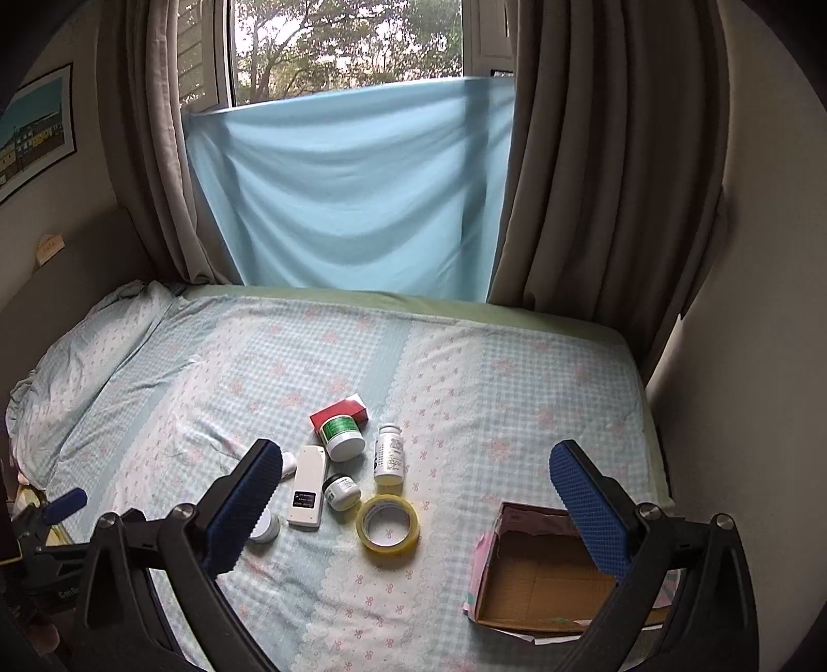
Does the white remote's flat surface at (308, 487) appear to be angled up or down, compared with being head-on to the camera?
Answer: Up.
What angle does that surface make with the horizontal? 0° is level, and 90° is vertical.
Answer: 3°.
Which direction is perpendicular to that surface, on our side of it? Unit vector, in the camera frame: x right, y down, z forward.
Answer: x=-0.05, y=-0.77, z=-0.64
